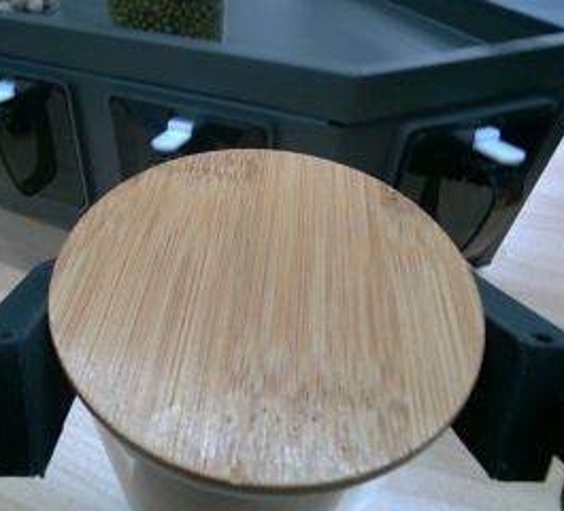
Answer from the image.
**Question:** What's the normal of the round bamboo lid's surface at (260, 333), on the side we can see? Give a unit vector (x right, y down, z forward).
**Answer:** x=0.11, y=-0.69, z=-0.72

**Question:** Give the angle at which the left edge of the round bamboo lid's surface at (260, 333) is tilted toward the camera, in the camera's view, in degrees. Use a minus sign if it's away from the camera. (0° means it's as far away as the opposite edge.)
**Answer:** 6

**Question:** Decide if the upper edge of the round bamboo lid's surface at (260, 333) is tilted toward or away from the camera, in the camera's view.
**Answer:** Away.

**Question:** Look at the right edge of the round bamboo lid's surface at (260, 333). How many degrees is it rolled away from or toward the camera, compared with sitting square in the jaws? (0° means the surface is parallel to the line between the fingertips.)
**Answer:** 1° toward.

